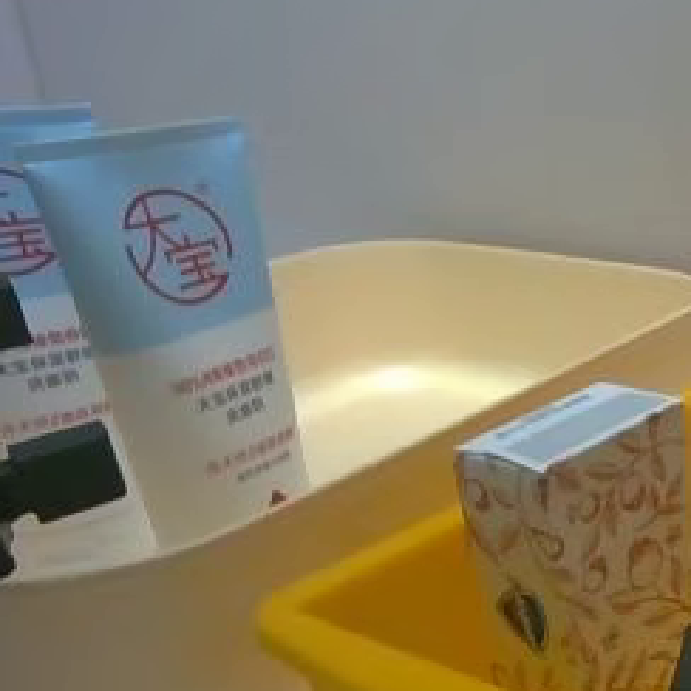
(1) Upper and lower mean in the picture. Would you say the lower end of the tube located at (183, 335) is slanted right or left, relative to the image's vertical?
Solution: Right.
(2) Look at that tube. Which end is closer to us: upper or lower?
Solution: Upper.
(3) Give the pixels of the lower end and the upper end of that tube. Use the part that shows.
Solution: (231, 532) and (132, 125)
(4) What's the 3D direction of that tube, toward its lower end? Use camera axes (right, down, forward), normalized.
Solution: x=0.14, y=0.95, z=0.27
